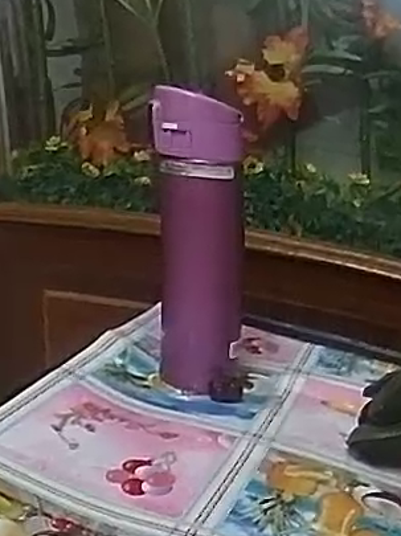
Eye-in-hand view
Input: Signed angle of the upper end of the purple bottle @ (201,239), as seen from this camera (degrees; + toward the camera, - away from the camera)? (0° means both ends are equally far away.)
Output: 10
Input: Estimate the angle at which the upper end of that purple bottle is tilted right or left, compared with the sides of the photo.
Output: left by 1 degree
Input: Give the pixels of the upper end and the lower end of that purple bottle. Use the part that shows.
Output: (193,88) and (199,392)
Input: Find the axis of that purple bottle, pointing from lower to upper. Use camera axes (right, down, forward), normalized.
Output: (0.04, -0.98, -0.20)
